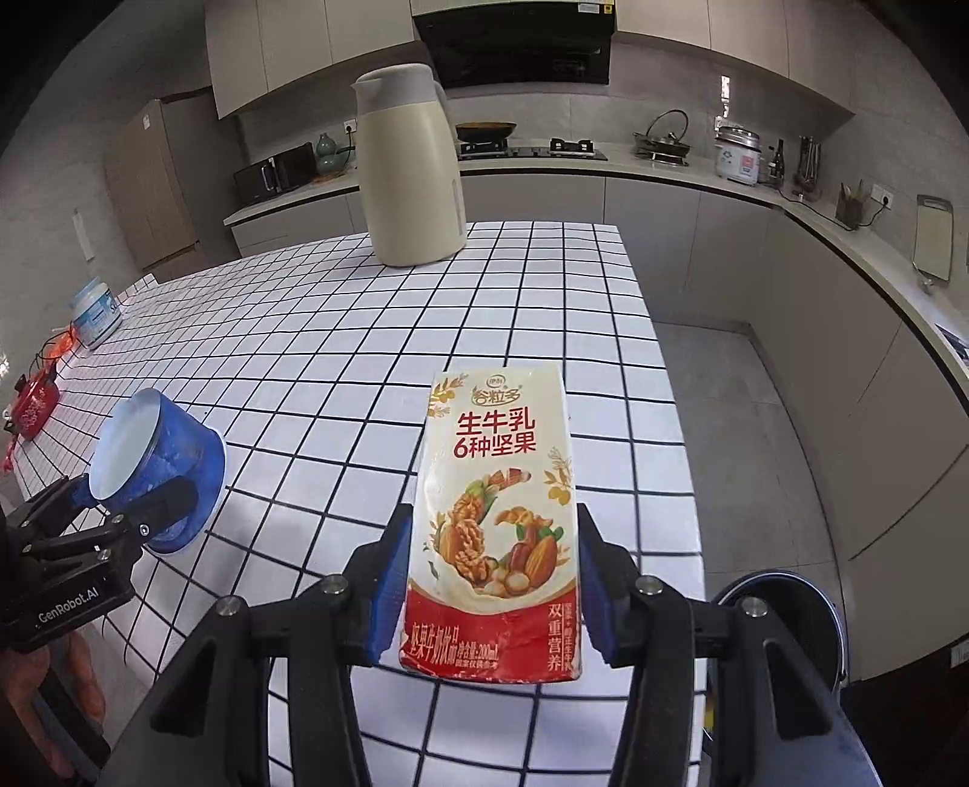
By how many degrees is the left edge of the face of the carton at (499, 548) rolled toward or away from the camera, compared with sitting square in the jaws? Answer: 9° away
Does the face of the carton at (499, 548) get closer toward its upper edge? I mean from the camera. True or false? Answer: false
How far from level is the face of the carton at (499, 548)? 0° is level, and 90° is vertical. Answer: 9°
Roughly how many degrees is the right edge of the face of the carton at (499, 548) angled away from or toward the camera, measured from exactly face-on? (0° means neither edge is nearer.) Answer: 7° toward
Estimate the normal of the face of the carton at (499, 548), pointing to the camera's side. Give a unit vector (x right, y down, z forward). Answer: x=-0.16, y=-0.60, z=-0.78
